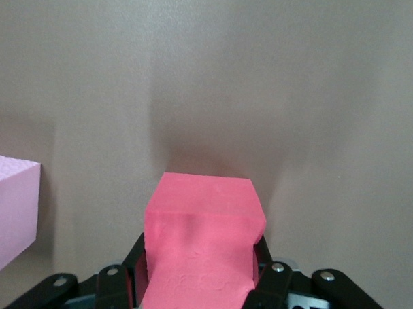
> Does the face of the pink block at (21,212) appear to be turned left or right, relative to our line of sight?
right
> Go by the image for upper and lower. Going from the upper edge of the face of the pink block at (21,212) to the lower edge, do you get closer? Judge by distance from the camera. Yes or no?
no
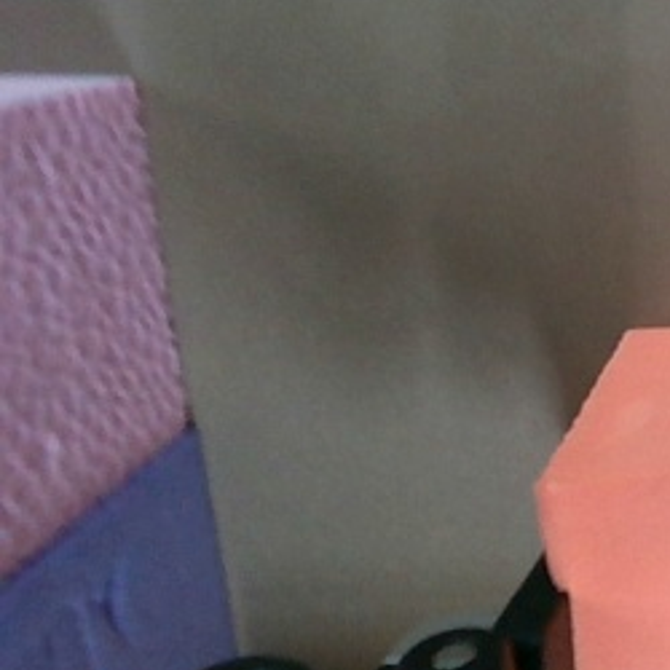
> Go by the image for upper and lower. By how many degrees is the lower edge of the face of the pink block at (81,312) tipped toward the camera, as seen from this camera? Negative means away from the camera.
1
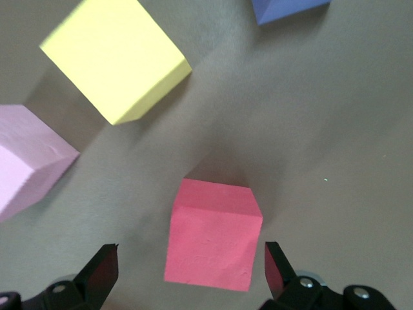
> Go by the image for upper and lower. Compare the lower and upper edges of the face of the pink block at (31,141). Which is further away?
upper
